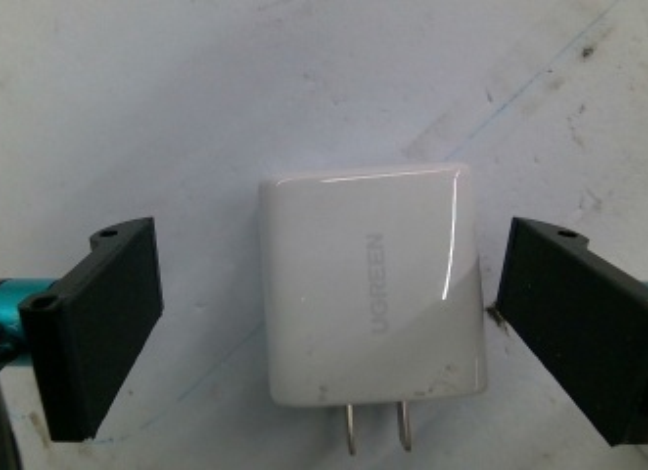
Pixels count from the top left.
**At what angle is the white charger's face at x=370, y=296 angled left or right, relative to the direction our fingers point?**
1 deg left

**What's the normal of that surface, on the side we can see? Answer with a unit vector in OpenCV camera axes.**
(0.06, -0.01, -1.00)

